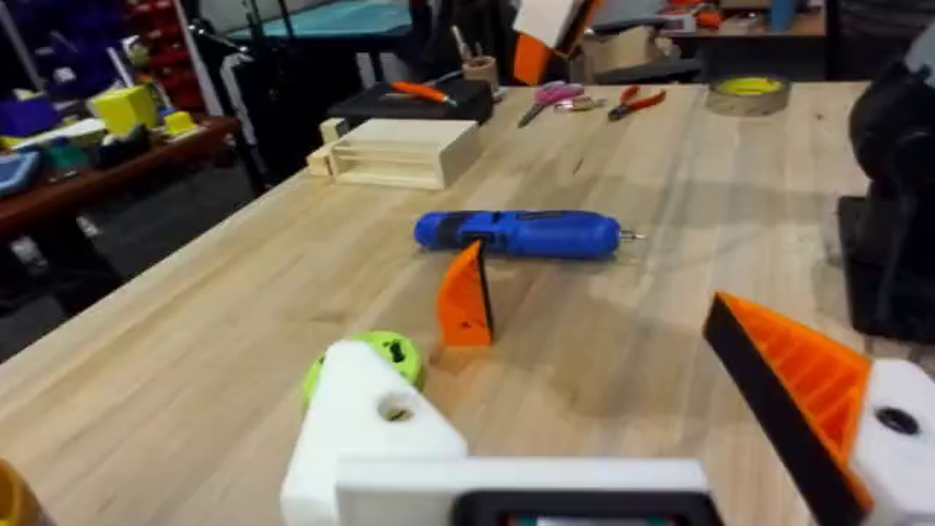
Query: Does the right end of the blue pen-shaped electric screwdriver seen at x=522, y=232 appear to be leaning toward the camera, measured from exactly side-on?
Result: yes
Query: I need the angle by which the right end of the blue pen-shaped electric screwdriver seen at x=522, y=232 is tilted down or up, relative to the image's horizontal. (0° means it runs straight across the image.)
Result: down by 4 deg
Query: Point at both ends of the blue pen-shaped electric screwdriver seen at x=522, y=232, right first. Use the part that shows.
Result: x=634, y=239 and x=414, y=226
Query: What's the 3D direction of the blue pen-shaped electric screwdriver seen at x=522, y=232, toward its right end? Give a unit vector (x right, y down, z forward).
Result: [0.91, 0.08, -0.41]
